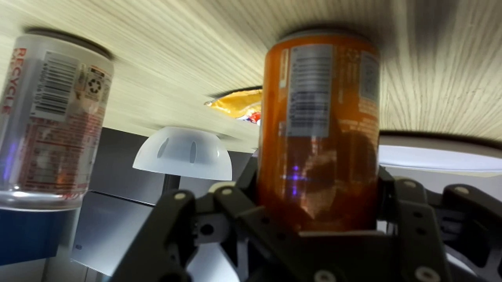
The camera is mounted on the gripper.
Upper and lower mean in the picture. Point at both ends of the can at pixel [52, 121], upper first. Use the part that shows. [62, 33] and [42, 211]
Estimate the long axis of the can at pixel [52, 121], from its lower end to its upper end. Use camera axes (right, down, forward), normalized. (0.14, -0.99, -0.05)
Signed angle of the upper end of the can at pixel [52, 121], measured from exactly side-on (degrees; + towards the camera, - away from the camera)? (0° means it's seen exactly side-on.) 4
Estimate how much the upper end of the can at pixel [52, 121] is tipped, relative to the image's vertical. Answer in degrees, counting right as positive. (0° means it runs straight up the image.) 6
